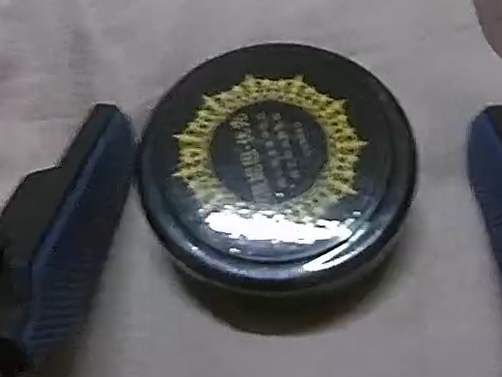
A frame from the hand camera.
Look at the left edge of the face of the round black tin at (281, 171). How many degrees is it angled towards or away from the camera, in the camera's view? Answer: Away by 3 deg
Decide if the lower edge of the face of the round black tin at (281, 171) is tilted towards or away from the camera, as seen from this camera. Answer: Towards
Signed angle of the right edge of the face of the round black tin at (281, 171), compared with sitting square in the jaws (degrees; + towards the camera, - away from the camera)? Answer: 3
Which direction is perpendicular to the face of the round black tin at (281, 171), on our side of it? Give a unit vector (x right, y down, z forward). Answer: (-0.10, -0.29, -0.95)
